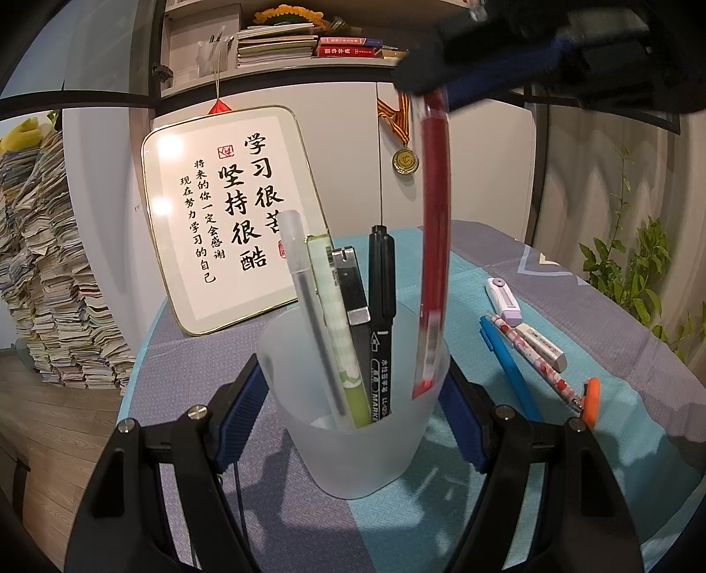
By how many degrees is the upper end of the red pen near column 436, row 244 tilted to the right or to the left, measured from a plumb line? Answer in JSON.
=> {"direction": "left", "degrees": 4}
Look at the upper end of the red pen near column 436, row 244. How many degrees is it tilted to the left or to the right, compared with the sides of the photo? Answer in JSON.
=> {"direction": "right", "degrees": 2}
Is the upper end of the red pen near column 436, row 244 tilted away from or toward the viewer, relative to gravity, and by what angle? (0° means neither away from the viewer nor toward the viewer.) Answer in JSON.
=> {"direction": "away", "degrees": 16}
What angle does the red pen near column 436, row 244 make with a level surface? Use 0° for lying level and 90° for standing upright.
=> 74 degrees
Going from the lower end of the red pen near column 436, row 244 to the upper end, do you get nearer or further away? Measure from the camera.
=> Nearer
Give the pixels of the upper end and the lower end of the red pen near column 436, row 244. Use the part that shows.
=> column 431, row 89 and column 423, row 400
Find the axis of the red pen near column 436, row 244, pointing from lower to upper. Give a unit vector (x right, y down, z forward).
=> x=-0.02, y=-0.96, z=-0.27
